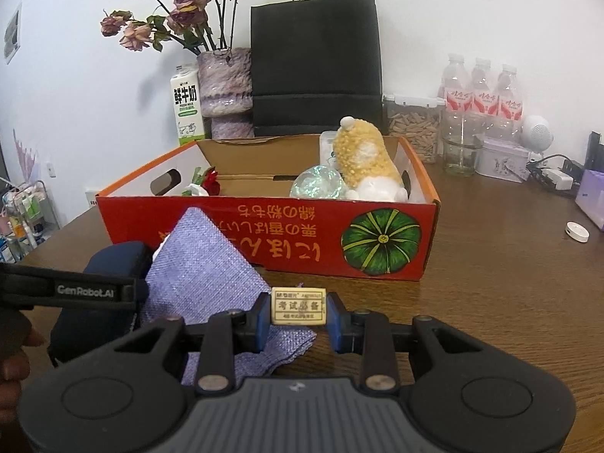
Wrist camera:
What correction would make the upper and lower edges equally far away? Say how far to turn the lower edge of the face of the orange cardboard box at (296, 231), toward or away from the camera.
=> turn it 34° toward the camera
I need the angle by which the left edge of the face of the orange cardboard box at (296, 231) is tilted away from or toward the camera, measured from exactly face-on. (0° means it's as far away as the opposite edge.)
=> 15° away from the camera
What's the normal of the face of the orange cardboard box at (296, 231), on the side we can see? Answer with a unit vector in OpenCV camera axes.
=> [-0.20, 0.53, -0.82]
